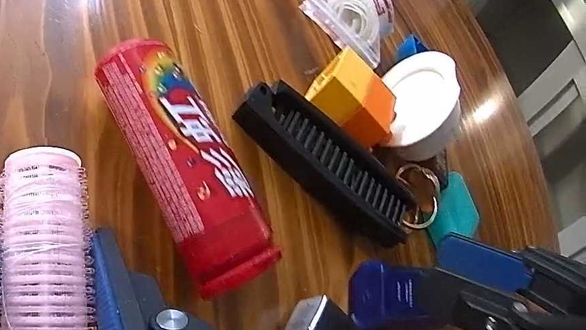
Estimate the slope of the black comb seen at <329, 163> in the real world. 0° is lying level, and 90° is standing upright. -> 2 degrees
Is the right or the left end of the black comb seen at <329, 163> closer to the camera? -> left
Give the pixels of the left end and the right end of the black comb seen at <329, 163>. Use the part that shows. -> <245, 95> and <407, 236>
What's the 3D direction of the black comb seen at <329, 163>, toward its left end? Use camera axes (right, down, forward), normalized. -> (-0.77, -0.59, -0.23)
